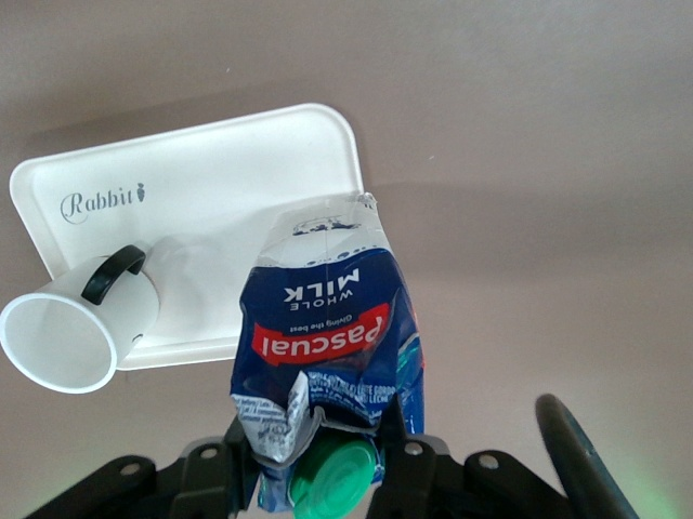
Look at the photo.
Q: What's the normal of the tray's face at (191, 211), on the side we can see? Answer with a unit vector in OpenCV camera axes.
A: [-0.09, 0.40, -0.91]
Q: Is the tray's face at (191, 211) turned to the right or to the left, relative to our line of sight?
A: Left.
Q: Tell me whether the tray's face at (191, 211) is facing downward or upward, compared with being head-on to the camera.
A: Down.
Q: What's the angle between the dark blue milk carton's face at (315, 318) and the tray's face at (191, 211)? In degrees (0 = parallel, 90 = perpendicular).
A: 76 degrees.
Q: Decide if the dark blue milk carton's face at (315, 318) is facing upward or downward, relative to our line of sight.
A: Up.
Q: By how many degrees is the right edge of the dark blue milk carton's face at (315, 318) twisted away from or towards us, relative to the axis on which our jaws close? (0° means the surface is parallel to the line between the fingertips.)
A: Towards by 4 degrees.
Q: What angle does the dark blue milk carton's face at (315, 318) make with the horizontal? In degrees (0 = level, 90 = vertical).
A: 76 degrees.
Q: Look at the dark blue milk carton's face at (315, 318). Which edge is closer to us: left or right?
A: Right.
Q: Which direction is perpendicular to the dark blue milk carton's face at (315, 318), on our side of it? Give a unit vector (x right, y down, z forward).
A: [-0.09, -0.80, -0.60]
